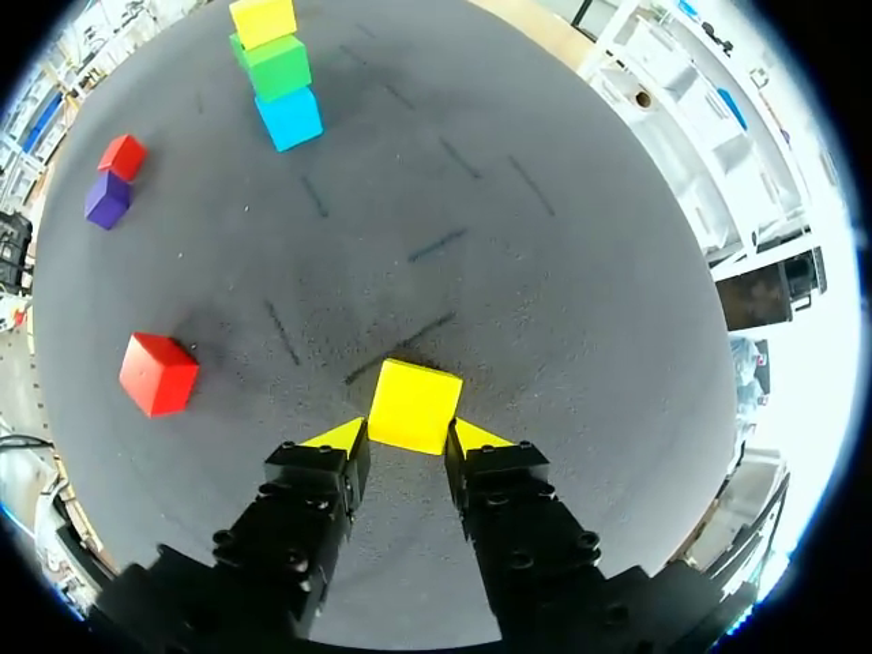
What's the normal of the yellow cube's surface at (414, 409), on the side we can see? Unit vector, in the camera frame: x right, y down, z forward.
x=0.10, y=-0.07, z=-0.99
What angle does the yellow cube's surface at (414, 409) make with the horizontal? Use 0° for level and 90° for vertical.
5°
